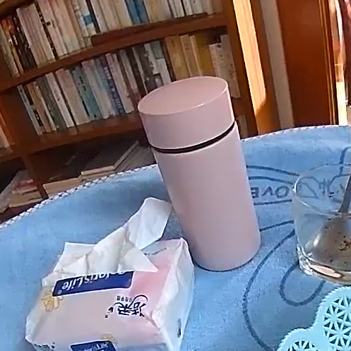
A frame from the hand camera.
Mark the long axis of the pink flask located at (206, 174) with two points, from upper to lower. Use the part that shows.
(181, 79) and (232, 270)
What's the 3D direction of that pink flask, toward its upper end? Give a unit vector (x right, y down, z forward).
[-0.27, -0.80, -0.53]
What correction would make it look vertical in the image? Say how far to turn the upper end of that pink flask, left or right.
turn it right by 15°
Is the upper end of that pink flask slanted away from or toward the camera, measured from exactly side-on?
toward the camera
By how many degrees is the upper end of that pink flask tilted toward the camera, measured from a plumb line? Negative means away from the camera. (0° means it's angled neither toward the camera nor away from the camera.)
2
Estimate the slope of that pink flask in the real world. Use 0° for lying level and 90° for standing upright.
88°
